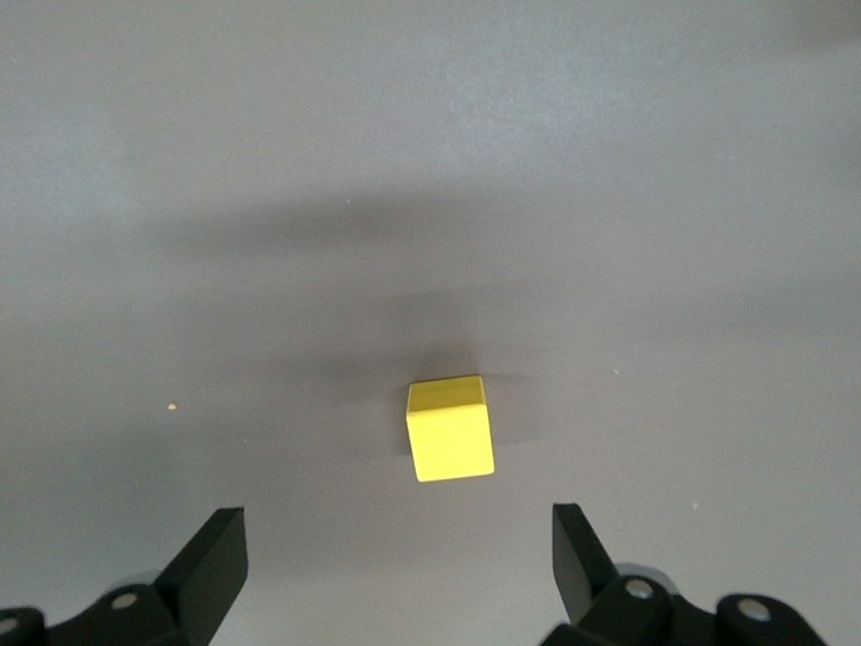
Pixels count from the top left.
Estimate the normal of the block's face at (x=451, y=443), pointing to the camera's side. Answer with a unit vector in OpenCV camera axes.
[-0.05, 0.30, -0.95]
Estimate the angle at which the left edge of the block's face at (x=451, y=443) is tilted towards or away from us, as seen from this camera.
1 degree away
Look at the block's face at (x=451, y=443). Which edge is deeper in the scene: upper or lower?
Lower
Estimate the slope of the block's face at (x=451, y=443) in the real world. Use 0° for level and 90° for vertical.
1 degree
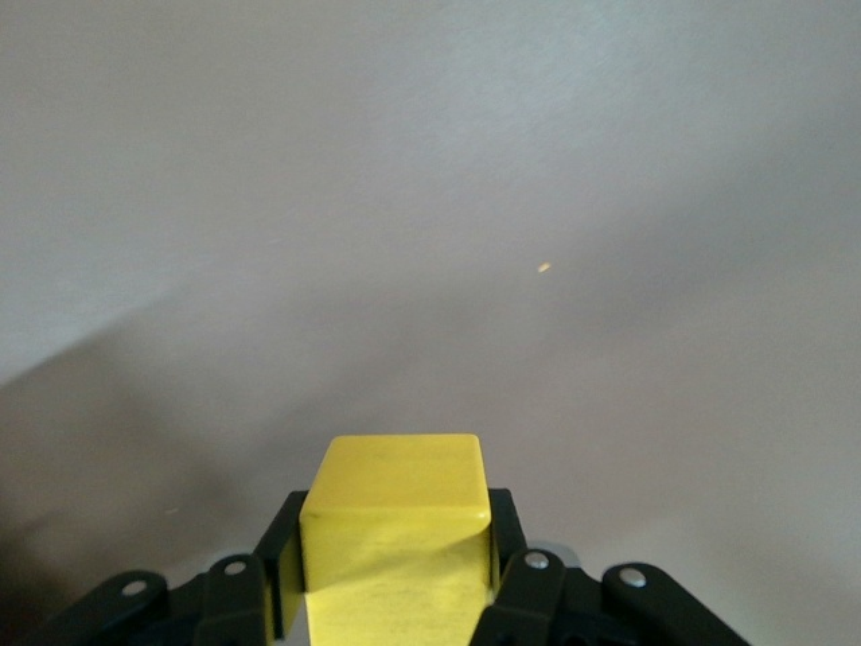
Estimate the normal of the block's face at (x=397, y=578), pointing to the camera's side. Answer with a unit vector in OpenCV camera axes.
[-0.04, 0.17, -0.98]
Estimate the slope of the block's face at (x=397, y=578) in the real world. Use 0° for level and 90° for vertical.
4 degrees
